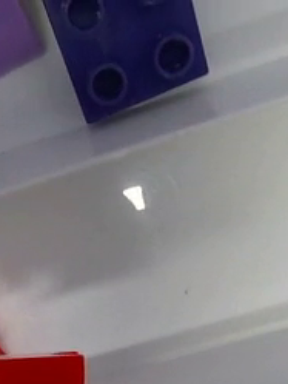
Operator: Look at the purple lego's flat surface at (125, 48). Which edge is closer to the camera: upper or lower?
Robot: upper
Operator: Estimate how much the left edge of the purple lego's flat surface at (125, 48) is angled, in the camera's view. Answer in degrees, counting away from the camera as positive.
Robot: -12
